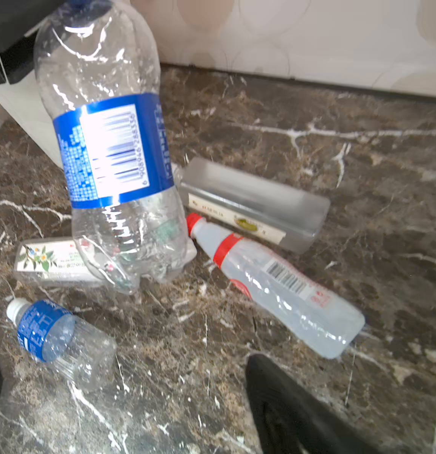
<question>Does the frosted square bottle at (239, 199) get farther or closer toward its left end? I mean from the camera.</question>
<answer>Farther.</answer>
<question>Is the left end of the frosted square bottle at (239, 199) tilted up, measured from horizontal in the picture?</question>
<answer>Yes.</answer>
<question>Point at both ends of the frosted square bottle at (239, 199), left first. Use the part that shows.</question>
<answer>(174, 171) and (318, 233)</answer>
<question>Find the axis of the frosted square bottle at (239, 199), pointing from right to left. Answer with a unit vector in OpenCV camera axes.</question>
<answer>[-0.88, -0.44, 0.16]</answer>
